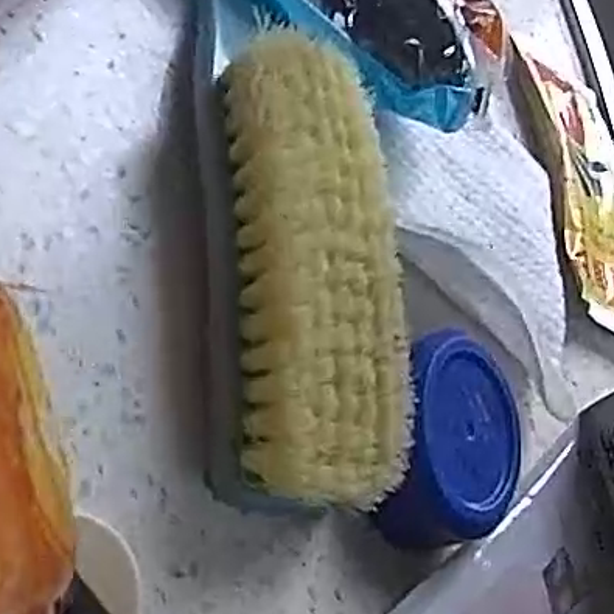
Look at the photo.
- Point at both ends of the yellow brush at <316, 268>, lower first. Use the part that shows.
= <315, 510> and <290, 27>
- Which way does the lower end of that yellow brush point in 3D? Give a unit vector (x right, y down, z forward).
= [0.03, 0.96, -0.26]
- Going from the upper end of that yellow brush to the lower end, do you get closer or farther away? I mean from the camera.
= closer
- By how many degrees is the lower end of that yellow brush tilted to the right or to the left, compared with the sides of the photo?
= to the right by 3°
